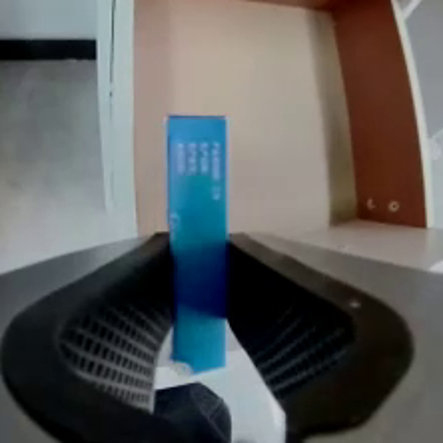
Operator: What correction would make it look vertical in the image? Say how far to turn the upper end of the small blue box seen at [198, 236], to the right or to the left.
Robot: turn it right by 2 degrees
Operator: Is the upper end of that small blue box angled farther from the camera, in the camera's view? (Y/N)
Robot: N
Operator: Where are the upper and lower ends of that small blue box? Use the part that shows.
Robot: [193, 116] and [205, 370]
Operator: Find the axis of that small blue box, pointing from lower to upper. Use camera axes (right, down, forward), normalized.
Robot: x=-0.03, y=-0.95, z=-0.32
